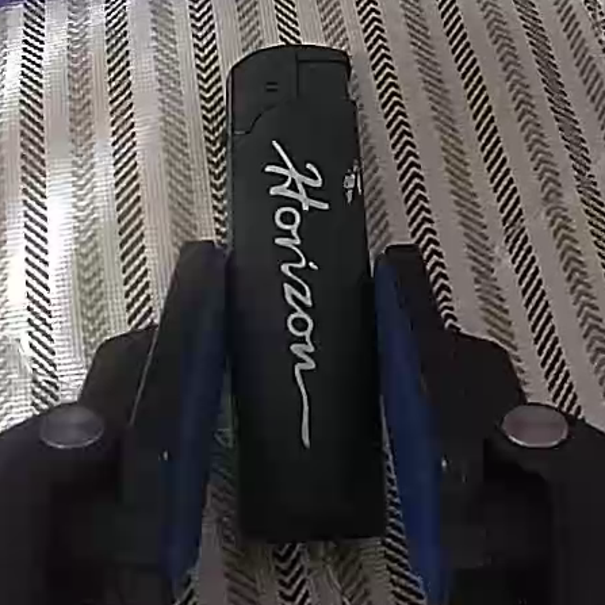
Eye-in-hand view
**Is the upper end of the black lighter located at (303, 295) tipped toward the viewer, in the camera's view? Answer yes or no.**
No

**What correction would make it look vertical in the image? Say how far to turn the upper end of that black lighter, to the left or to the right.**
Turn it right by 2 degrees

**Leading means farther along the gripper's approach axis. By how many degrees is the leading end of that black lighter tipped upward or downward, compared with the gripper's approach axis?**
Up by 46 degrees

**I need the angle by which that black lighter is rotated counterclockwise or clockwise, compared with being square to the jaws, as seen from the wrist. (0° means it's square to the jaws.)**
CCW by 2 degrees

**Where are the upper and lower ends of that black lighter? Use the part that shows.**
(294, 45) and (311, 544)

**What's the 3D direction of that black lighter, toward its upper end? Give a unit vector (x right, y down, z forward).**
[-0.03, -0.98, 0.21]

